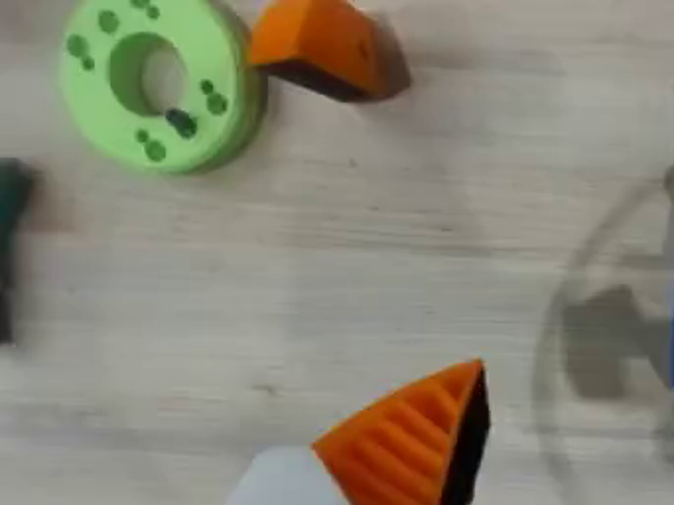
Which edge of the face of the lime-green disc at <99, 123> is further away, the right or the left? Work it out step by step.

Normal (right, down, forward): (-0.42, 0.04, -0.91)
Result: The left edge

